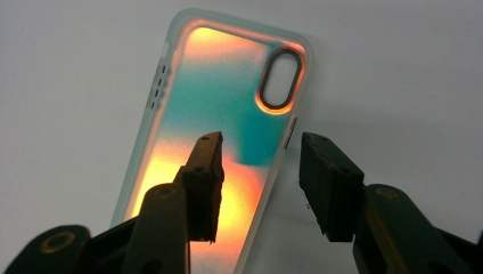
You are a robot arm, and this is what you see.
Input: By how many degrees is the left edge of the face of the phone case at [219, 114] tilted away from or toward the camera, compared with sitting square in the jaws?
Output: 11° away
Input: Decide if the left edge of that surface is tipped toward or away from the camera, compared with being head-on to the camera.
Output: away
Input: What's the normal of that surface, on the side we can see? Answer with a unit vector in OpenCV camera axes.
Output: (-0.18, 0.05, -0.98)
